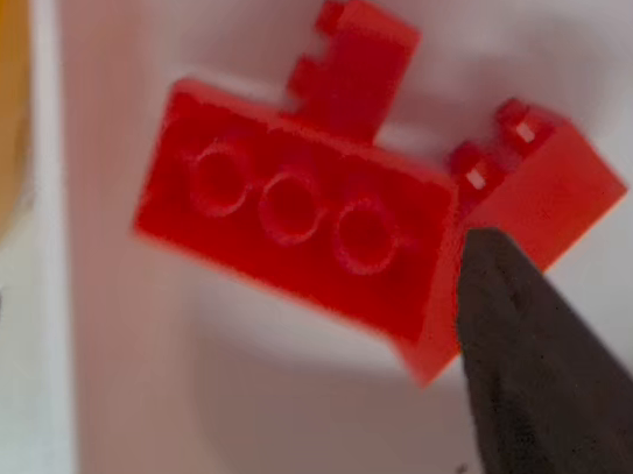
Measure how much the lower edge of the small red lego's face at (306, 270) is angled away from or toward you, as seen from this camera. 16° away from me
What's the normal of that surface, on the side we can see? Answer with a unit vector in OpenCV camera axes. [-0.03, 0.25, -0.97]
